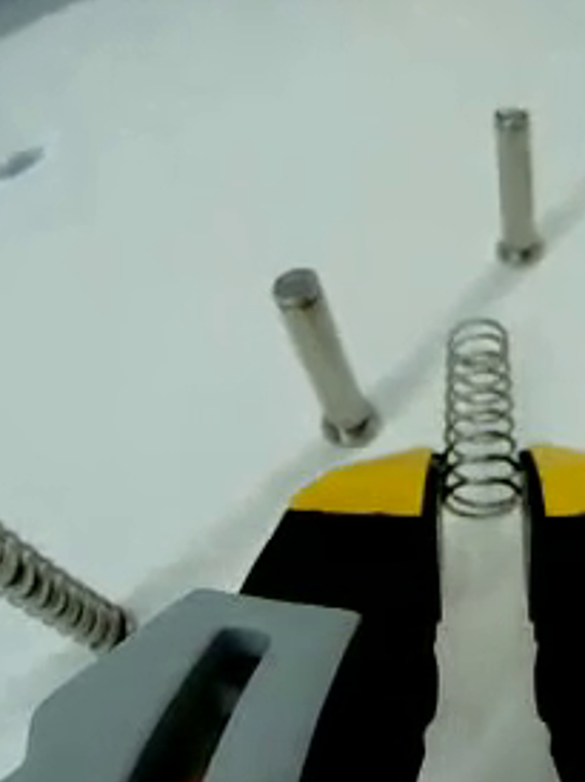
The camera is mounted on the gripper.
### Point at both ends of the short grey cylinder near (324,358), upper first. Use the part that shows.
(290,271) and (360,445)

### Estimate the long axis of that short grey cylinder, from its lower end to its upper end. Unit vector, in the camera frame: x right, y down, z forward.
(-0.28, -0.60, -0.75)

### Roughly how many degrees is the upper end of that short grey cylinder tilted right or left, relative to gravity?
0 degrees

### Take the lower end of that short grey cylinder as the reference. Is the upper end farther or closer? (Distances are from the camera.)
Closer

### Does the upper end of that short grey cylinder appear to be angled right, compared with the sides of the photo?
No

